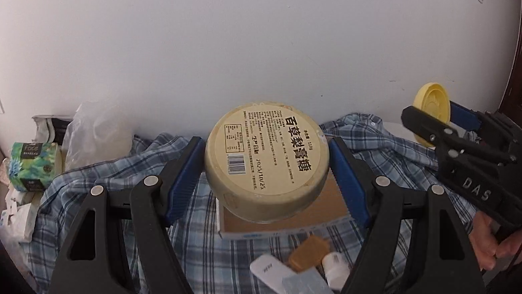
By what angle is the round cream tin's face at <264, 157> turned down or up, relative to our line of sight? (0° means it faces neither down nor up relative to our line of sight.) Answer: up by 30°
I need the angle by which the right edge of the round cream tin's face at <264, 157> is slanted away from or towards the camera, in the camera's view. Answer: away by 3°
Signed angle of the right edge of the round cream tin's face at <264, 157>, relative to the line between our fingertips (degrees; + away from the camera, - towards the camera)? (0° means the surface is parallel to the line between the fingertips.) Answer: 3
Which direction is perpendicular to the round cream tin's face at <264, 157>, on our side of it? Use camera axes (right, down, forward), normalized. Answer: (0.04, -0.54, -0.84)
